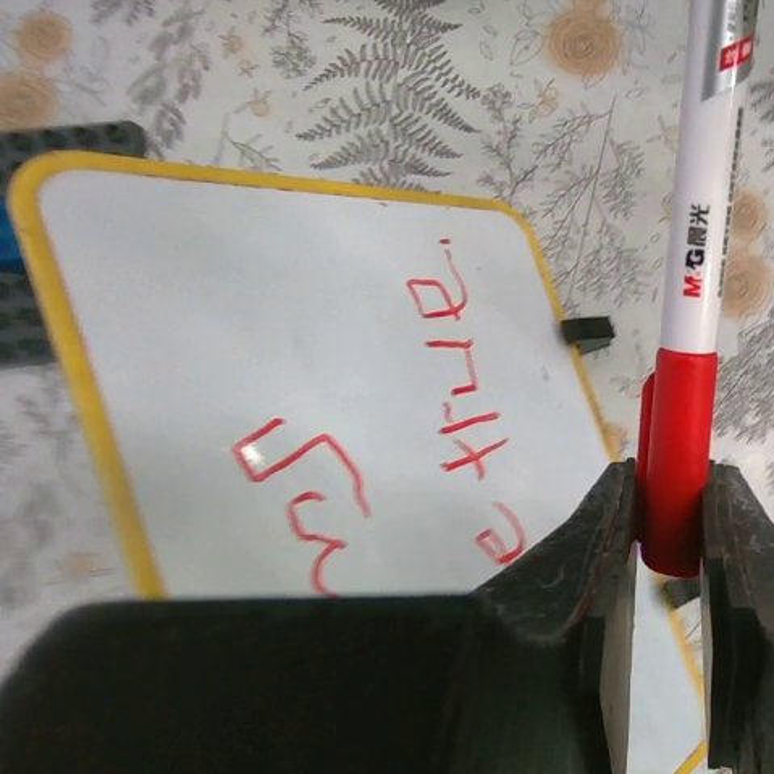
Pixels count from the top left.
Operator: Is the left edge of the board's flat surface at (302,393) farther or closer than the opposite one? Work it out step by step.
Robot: Normal (right, down, forward): [0.51, -0.33, -0.80]
Result: Closer
